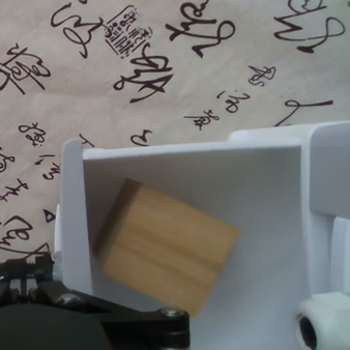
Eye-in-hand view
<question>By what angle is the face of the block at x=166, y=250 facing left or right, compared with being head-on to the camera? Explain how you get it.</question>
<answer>Normal (right, down, forward): x=0.28, y=0.05, z=-0.96
Result: 15 deg right</answer>
